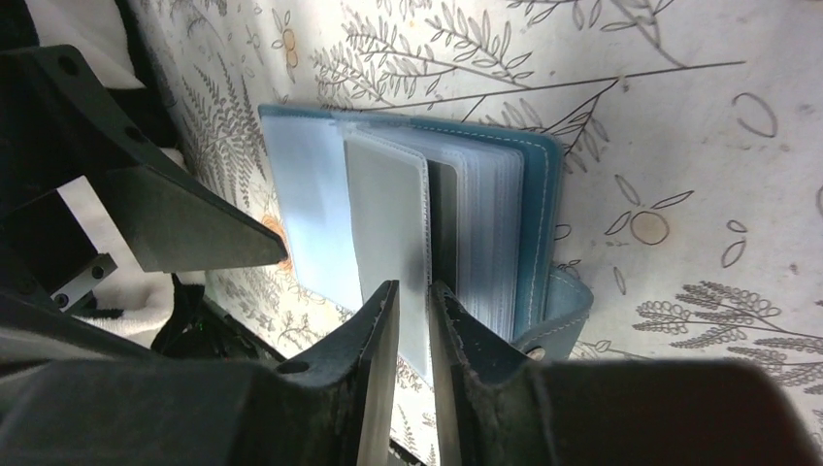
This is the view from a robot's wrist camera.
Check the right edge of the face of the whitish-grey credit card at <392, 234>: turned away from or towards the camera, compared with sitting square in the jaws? Towards.
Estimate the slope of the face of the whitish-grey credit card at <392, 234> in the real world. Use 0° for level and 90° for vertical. 7 degrees.
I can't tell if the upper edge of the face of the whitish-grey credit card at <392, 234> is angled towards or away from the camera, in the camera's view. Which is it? Towards.
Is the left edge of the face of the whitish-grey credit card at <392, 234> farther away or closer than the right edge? Farther away.
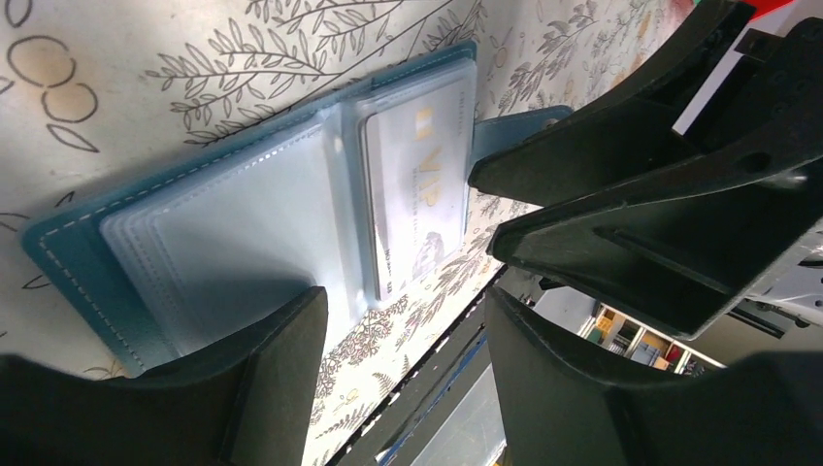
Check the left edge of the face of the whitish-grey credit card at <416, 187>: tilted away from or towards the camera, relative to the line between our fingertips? Towards.
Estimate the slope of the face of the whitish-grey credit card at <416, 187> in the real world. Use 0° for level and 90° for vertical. 1 degree.
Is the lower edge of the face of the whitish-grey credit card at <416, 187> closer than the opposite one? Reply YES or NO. NO
